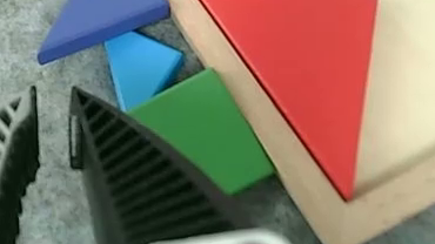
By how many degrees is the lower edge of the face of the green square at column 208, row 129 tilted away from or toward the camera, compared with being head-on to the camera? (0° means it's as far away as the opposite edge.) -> 12 degrees toward the camera
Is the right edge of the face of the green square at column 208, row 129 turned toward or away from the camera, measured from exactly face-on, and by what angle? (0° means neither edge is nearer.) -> 3 degrees toward the camera
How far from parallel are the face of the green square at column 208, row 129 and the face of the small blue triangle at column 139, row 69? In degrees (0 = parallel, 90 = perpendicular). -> 6 degrees
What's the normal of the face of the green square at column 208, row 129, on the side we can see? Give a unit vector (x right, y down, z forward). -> x=-0.04, y=-0.22, z=-0.97
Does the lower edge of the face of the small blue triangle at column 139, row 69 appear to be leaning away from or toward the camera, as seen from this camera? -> Toward the camera
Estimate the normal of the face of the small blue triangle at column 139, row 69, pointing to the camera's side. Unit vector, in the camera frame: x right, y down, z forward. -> x=-0.02, y=-0.32, z=-0.95
